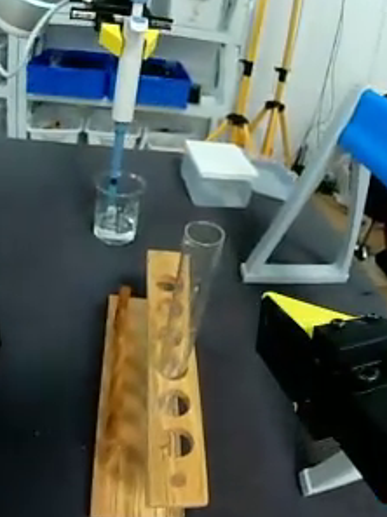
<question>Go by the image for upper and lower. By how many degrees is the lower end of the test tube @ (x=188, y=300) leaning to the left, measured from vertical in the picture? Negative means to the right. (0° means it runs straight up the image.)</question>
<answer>14</answer>
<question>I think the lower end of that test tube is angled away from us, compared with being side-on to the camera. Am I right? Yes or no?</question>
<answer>Yes</answer>
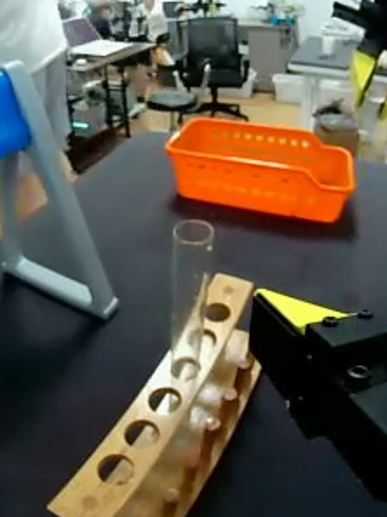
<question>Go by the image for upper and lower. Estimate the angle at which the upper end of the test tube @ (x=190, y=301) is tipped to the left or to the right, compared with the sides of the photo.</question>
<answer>4 degrees to the right</answer>
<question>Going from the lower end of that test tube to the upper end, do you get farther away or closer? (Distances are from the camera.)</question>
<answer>Closer</answer>
